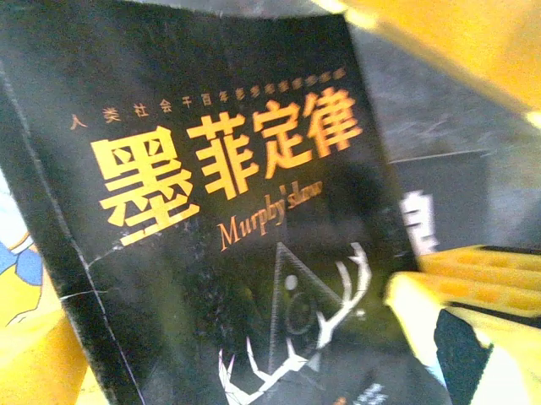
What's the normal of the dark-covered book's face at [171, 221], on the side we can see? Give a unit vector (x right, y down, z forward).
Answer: (0.65, -0.01, -0.76)
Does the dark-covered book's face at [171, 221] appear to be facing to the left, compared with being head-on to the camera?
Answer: no
